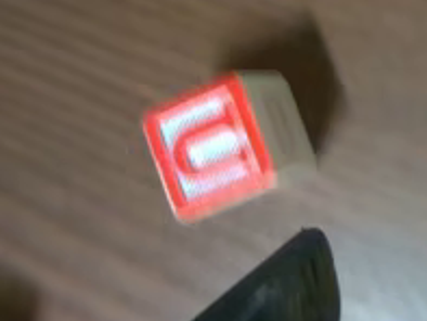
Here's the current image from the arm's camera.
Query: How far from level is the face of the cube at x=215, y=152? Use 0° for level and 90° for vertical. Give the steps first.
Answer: Normal (right, down, forward): [-0.48, 0.11, -0.87]
Up: [-0.47, 0.08, -0.88]
Result: 2°
